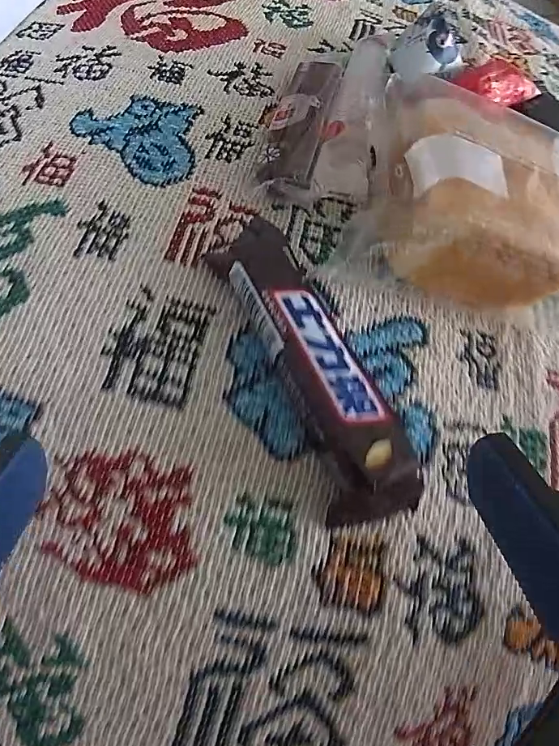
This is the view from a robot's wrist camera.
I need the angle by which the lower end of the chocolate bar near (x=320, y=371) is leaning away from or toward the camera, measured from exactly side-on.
15° toward.
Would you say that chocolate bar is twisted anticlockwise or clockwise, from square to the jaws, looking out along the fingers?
Anticlockwise.
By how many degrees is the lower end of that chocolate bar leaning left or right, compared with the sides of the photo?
29° right.
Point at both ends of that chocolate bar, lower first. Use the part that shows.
(x=399, y=517) and (x=240, y=226)
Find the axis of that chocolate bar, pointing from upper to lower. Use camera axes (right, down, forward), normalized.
(0.44, 0.85, -0.27)
